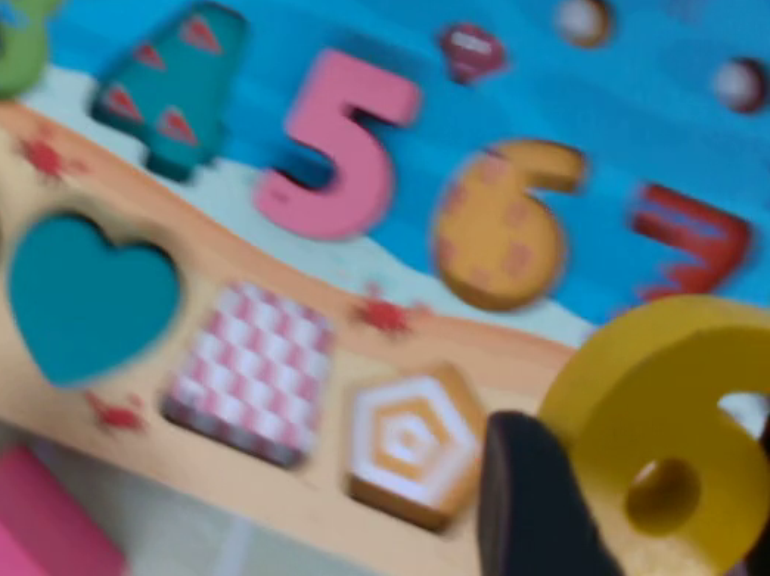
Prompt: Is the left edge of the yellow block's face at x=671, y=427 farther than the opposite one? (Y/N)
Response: N

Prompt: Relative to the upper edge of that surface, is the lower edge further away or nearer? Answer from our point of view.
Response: Further away.

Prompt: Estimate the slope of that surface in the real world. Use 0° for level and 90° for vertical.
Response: 11 deg.

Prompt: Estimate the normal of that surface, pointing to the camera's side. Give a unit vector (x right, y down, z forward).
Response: (0.19, 0.27, -0.94)

